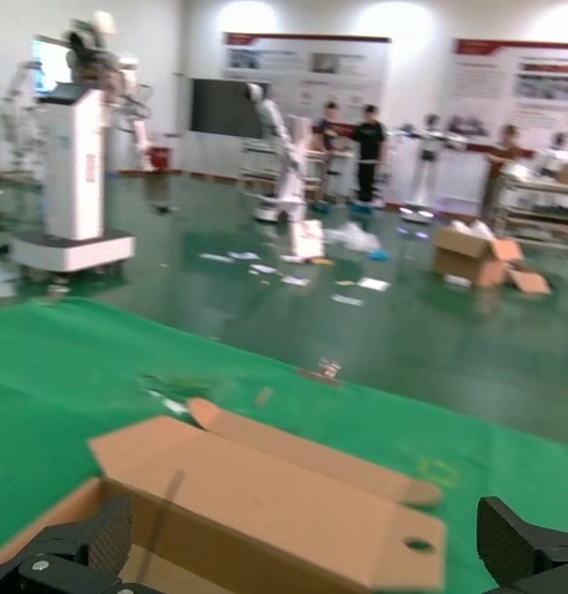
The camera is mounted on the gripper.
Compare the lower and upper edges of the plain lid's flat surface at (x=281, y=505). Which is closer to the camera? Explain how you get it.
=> Normal (right, down, forward): (0.23, -0.97, -0.03)
Result: Lower.
